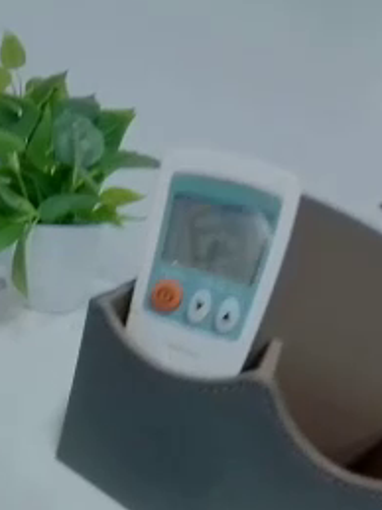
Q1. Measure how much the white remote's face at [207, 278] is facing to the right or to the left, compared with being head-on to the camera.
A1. 3 degrees left

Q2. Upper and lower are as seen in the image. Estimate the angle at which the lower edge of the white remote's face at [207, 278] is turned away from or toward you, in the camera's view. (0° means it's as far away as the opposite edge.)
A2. 0 degrees

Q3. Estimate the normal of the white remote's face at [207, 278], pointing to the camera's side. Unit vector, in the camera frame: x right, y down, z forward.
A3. [-0.11, -0.06, -0.99]

